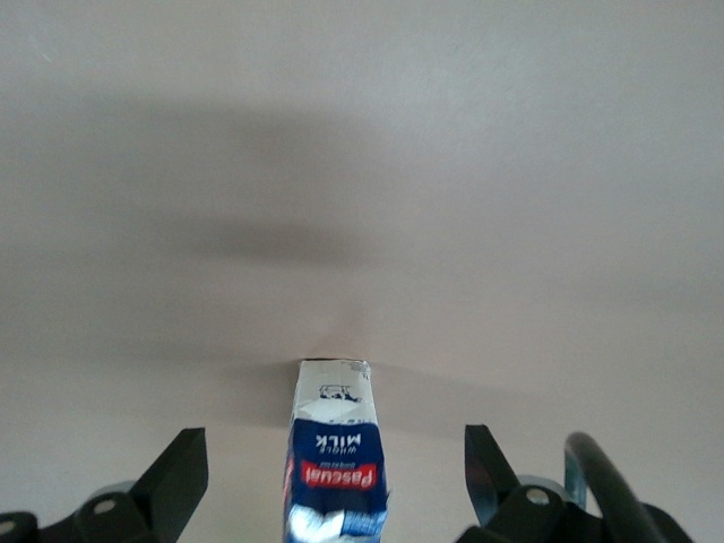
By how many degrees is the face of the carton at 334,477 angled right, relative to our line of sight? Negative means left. 0
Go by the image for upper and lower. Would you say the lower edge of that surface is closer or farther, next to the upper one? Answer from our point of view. closer
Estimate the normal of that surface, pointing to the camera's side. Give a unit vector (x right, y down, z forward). [0.04, -0.92, -0.39]
